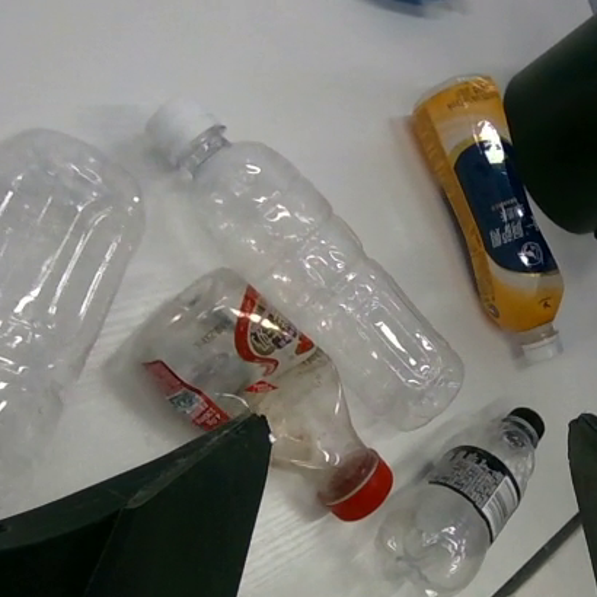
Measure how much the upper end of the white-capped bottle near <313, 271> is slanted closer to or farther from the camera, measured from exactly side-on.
Closer by 3 deg
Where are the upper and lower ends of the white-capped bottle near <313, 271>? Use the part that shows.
<162, 107> and <442, 410>
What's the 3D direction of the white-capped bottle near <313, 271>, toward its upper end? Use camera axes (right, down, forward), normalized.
(-0.68, -0.73, -0.06)
